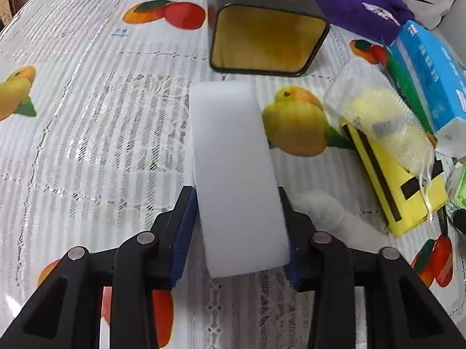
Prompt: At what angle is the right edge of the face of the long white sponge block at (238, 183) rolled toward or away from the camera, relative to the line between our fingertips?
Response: 12° away

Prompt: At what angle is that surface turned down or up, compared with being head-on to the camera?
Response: 8° up

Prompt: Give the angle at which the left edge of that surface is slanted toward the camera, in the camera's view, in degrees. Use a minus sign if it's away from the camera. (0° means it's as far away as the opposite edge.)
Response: 14

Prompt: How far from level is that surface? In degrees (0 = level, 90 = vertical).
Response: 10°

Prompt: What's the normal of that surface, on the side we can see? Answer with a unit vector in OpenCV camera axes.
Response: (0.23, -0.17, -0.96)

